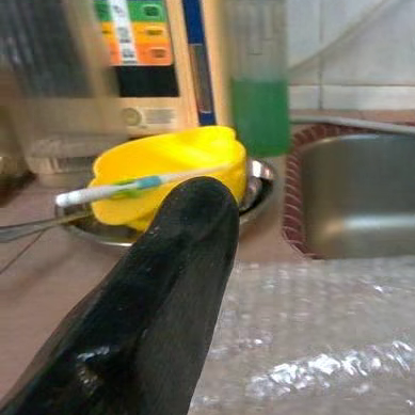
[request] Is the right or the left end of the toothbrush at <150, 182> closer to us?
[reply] The left end
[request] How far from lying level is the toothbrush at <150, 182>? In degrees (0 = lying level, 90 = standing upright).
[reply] 14°
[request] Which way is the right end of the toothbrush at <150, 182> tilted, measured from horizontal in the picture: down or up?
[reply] Up
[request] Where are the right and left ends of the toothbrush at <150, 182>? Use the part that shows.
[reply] <232, 165> and <55, 202>
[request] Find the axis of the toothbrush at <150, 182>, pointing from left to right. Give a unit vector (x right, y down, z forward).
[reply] [0.68, -0.22, 0.70]
